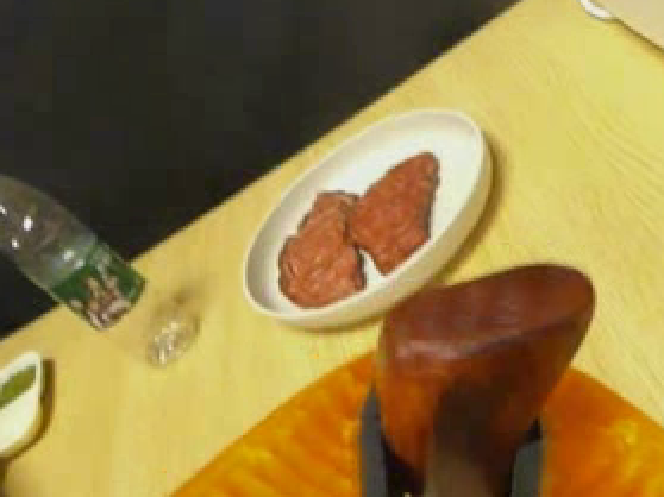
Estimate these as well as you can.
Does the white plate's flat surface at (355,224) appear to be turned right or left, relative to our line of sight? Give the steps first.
Normal (right, down, forward): x=-0.63, y=-0.58, z=-0.51
Result: Left.
